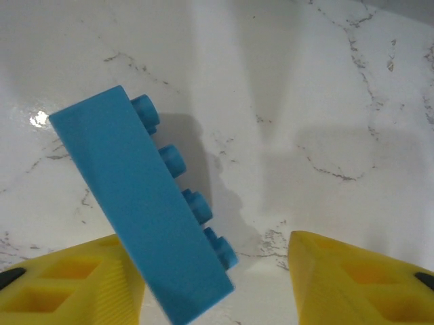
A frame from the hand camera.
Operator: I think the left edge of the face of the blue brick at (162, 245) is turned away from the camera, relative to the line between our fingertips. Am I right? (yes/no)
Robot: no
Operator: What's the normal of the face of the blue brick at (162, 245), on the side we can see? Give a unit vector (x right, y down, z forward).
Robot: x=0.21, y=0.04, z=-0.98
